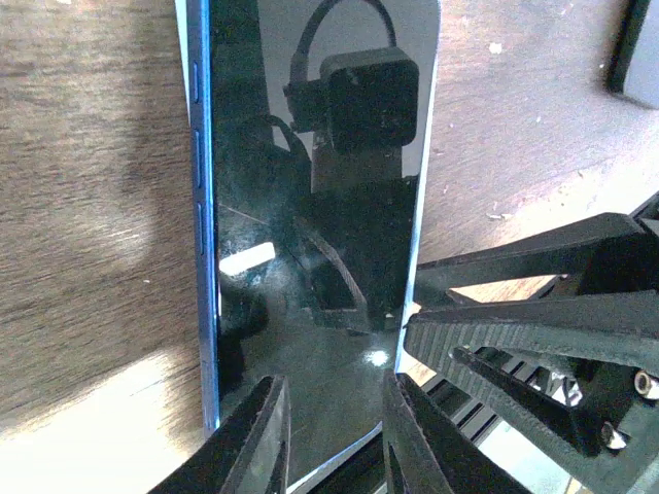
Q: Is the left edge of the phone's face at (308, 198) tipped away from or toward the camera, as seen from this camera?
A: Toward
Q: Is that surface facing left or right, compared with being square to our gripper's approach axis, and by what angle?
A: 42° right
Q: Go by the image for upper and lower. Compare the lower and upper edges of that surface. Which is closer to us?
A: Upper
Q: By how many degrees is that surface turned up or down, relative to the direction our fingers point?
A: 5° up
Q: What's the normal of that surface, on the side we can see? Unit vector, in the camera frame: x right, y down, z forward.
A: (0.66, 0.24, -0.72)
